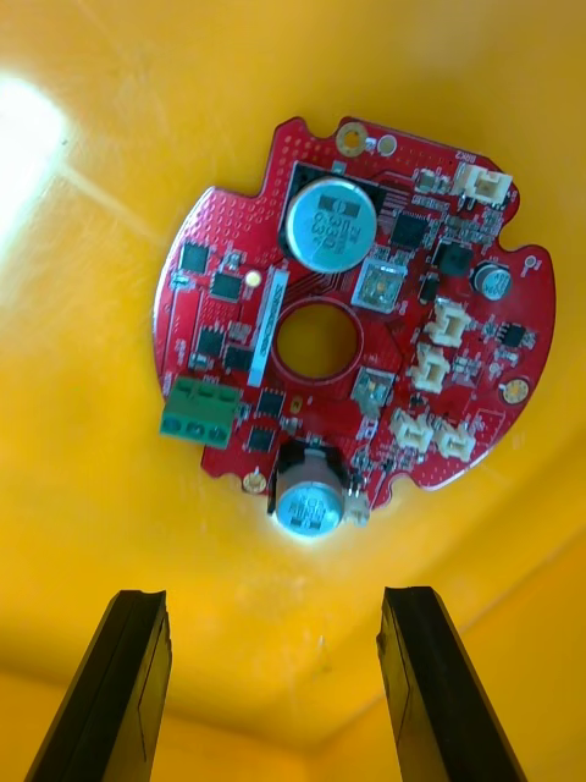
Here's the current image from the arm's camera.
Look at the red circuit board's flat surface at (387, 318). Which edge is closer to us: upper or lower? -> The upper edge.
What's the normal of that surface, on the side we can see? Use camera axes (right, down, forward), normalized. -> (0.01, 0.44, -0.90)
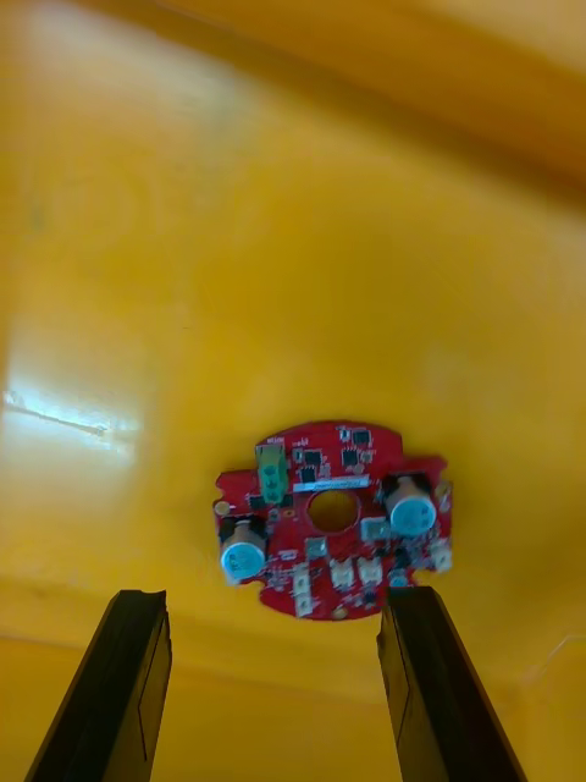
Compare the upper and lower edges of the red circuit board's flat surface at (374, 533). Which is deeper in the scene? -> The lower edge.
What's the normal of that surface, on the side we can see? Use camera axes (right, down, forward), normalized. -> (0.00, 0.32, -0.95)
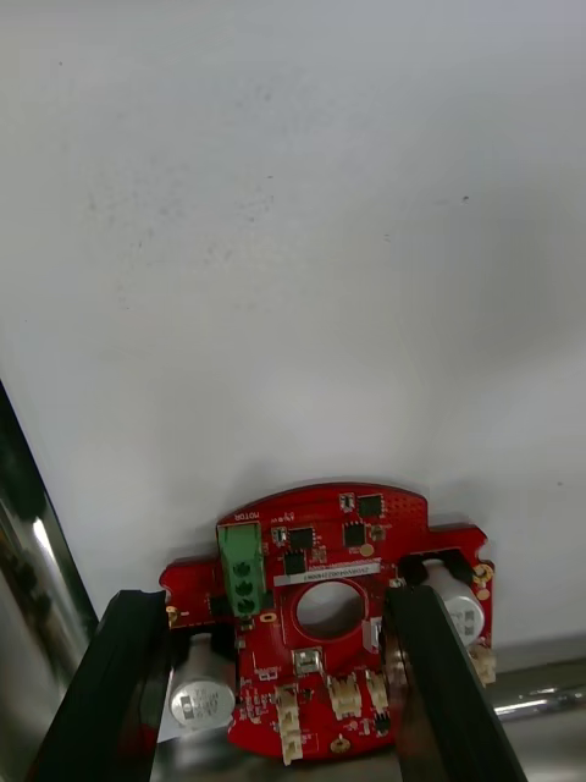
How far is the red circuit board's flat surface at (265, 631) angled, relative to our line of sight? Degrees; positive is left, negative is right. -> -5
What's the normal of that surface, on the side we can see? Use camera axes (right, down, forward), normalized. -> (0.11, 0.28, -0.95)
